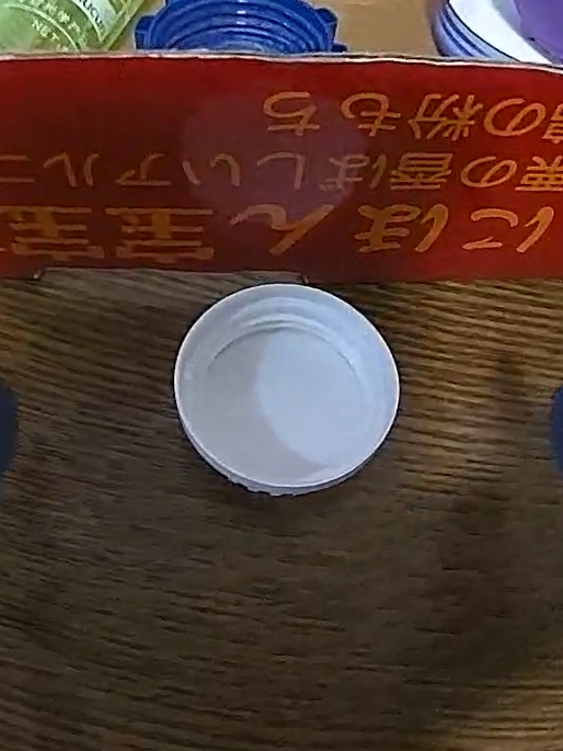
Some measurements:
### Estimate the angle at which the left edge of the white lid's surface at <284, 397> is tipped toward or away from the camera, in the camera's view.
5 deg toward

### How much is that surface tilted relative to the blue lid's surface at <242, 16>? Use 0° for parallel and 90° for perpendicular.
9 deg

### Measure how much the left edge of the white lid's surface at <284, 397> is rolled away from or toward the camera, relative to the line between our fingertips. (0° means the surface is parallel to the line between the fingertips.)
4 deg toward

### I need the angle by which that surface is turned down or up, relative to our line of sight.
20 deg up

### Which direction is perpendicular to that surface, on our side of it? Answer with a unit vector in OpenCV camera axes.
x=0.08, y=-0.38, z=-0.92

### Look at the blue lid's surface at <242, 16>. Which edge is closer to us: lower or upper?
lower

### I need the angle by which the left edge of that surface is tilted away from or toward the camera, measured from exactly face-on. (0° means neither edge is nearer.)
1 deg toward

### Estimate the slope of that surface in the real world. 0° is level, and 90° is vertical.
9 deg

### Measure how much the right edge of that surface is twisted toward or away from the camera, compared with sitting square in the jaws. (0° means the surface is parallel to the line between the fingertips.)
2 deg away

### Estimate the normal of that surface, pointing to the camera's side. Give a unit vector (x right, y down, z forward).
x=0.05, y=-0.23, z=-0.97

